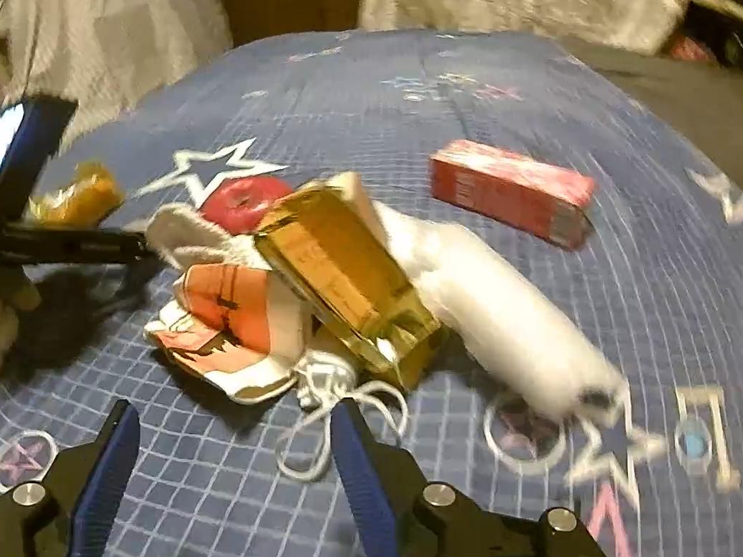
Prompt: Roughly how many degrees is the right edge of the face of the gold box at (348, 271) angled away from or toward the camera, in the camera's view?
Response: 32 deg away

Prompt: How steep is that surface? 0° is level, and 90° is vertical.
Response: 50 deg

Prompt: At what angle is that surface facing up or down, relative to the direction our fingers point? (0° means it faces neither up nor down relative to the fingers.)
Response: 24 deg up

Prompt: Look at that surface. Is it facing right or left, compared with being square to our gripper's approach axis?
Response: right

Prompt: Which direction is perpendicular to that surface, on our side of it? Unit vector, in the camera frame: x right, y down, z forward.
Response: x=0.56, y=-0.19, z=-0.81

